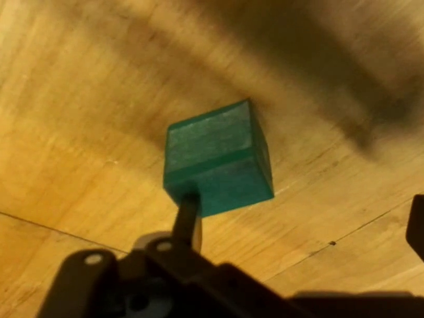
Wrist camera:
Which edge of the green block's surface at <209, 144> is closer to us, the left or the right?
The right edge.
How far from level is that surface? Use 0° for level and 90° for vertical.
89 degrees.
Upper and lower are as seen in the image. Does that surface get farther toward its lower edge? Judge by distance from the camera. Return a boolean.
False
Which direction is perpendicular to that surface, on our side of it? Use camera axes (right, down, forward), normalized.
(-0.40, -0.66, -0.63)
